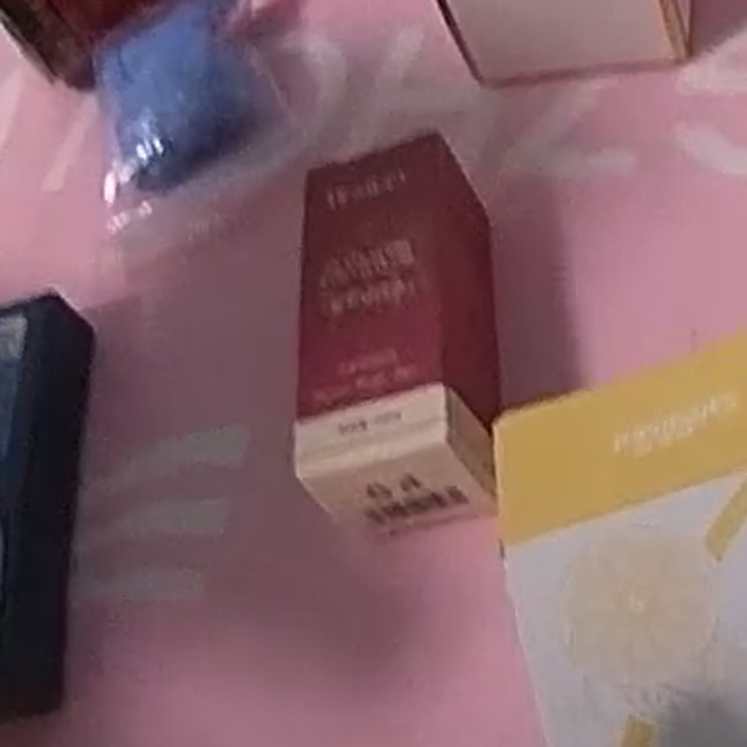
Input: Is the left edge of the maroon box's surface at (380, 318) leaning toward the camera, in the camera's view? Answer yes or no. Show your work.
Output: Normal (right, down, forward): (-0.43, -0.48, -0.77)
Result: no
